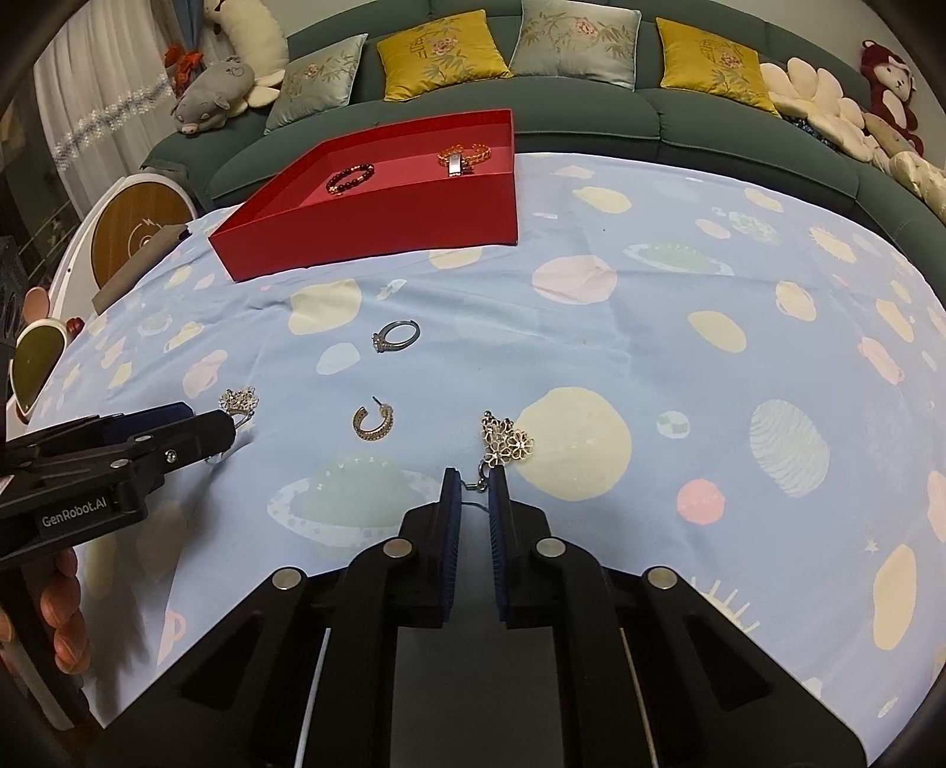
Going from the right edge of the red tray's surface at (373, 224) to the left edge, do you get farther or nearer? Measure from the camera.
farther
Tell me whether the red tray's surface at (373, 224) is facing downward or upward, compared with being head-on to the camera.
down
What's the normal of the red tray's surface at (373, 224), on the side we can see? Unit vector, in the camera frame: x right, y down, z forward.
x=-0.08, y=0.81, z=-0.58
